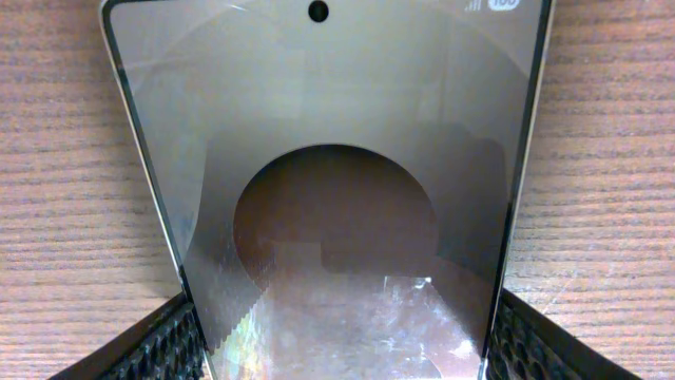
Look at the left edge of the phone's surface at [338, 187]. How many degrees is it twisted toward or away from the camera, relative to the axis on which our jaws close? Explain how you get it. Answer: Normal (right, down, forward): x=-0.05, y=0.39, z=-0.92
Line between the fingertips: x=1.00, y=0.01, z=-0.01
Result: away by 2 degrees
